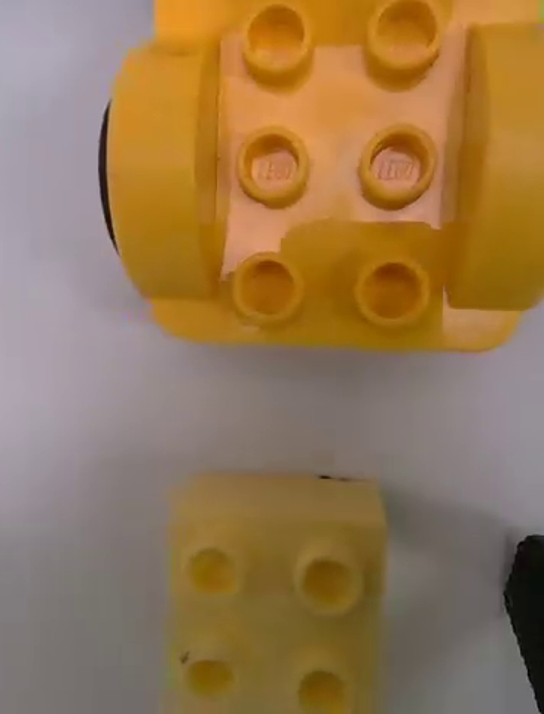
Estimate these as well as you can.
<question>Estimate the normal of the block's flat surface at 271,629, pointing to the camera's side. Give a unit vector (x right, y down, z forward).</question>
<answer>(-0.04, 0.04, -1.00)</answer>
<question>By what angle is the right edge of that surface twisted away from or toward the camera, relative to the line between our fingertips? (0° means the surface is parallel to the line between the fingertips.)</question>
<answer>toward the camera by 6°</answer>
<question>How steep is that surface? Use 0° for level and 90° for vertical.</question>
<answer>4°</answer>
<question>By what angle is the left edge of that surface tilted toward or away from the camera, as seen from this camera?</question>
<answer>away from the camera by 3°</answer>
